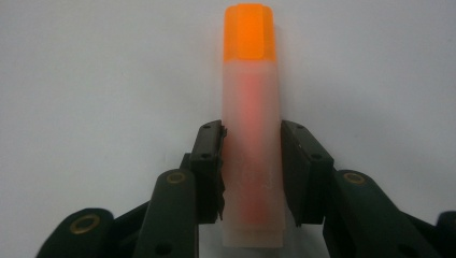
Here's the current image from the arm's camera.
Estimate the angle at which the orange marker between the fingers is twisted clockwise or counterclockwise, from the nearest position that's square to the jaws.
Counterclockwise by 1 degree

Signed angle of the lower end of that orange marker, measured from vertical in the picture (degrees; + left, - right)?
-2

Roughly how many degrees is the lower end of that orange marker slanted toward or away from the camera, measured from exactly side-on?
Toward by 12 degrees

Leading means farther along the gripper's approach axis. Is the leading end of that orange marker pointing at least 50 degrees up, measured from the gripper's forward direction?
Yes

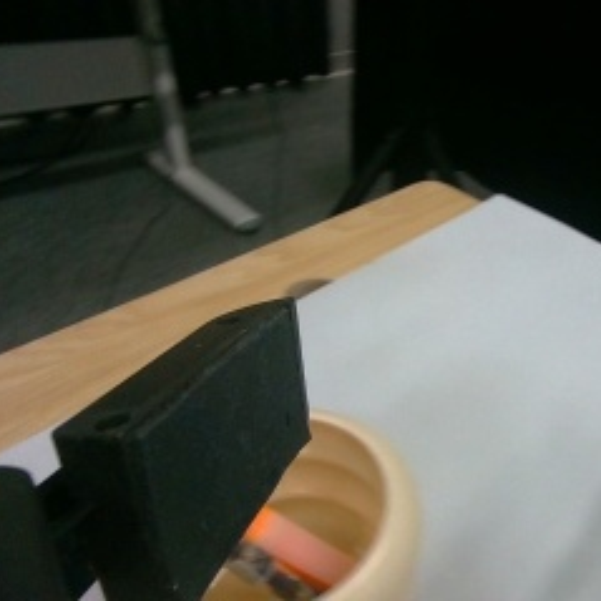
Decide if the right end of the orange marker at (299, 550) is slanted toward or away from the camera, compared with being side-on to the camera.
Toward

